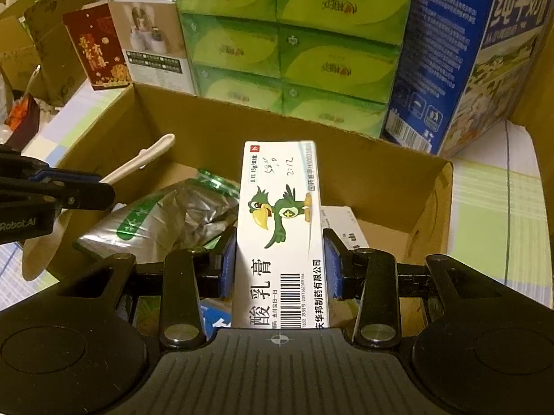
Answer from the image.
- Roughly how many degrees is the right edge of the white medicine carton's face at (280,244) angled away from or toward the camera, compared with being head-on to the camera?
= 1 degree toward
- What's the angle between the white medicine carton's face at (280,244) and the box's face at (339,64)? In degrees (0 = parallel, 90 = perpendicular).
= 88 degrees
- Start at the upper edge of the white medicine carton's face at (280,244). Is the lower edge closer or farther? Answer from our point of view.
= closer
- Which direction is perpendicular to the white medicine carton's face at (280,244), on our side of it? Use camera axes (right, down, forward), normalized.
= x=-0.03, y=-0.52, z=-0.86
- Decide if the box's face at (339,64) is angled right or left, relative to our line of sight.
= left
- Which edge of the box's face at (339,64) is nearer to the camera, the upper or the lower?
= upper
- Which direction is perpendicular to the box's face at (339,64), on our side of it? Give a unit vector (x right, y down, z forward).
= x=-0.36, y=0.82, z=-0.45
